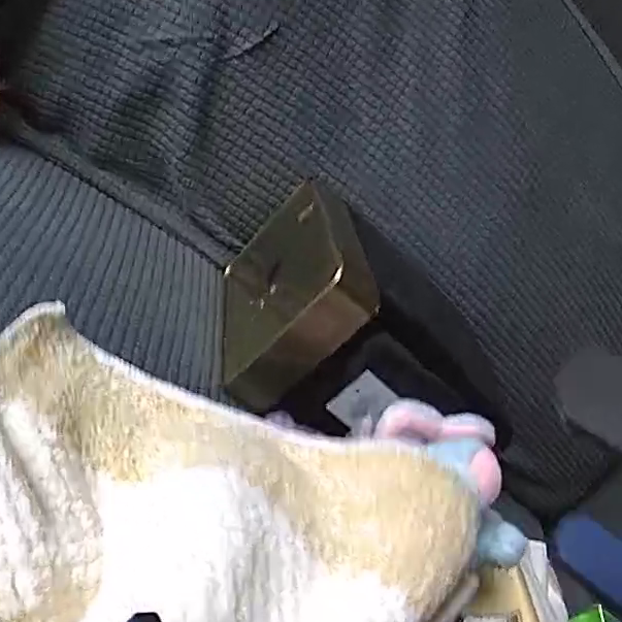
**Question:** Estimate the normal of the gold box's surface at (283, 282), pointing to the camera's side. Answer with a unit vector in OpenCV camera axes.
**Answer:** [-0.69, -0.57, -0.45]

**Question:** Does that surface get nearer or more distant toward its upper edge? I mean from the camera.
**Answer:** More distant

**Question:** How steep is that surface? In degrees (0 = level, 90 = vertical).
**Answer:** 86°

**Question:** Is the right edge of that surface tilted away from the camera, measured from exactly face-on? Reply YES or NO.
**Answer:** NO

